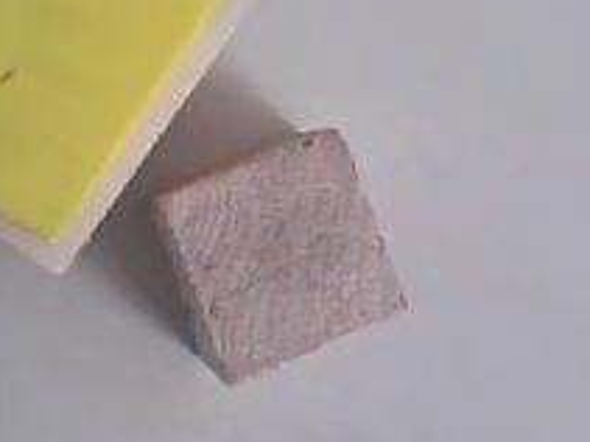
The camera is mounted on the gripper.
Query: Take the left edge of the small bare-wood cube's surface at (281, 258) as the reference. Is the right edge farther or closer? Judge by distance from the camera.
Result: Farther.
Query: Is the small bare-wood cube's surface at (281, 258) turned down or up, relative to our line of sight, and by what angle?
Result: Down by 3°.
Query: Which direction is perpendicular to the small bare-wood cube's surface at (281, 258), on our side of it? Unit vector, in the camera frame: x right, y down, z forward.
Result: [0.20, 0.02, -0.98]
